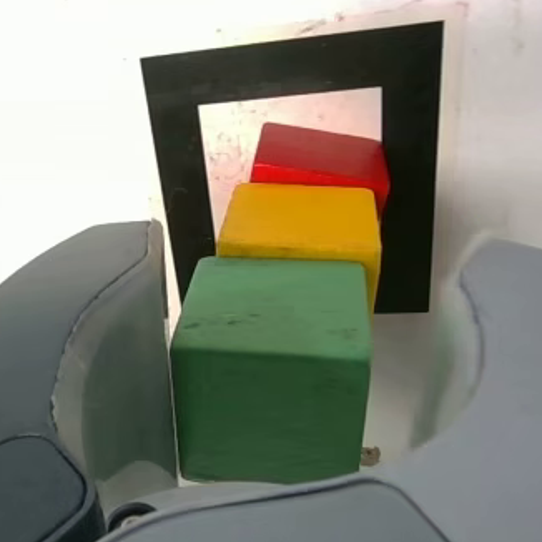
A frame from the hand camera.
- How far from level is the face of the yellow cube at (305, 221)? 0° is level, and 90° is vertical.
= 90 degrees
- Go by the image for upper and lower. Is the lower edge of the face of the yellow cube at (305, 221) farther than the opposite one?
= No
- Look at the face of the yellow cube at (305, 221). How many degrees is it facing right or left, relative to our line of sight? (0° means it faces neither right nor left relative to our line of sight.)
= 5 degrees right
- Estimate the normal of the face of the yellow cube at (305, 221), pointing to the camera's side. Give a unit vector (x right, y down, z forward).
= [0.02, -0.87, -0.49]
